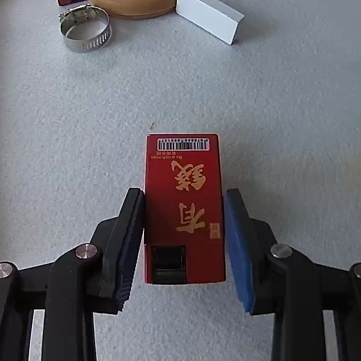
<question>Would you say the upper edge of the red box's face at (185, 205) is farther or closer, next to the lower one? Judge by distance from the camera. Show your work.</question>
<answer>Normal (right, down, forward): [0.04, -0.28, -0.96]
Result: farther</answer>
